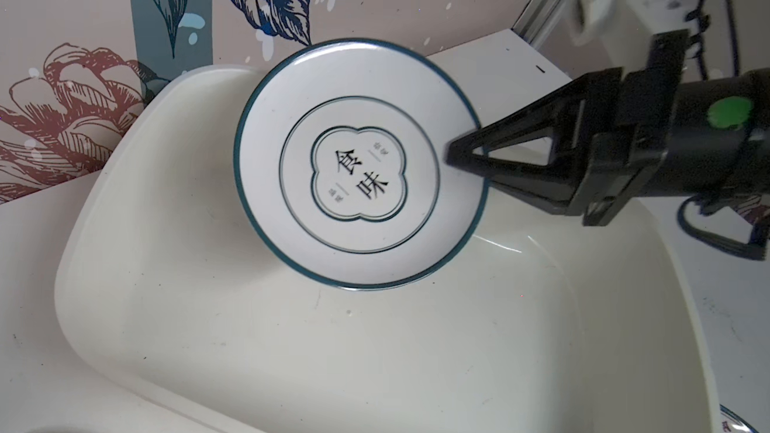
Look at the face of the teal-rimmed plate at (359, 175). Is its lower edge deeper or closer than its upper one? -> closer
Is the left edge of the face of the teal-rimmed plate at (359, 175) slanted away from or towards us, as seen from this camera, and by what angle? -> 23° towards
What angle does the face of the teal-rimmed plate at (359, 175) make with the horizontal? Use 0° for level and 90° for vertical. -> 17°
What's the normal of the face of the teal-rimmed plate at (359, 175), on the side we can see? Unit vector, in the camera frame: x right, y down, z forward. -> [0.40, -0.39, -0.83]
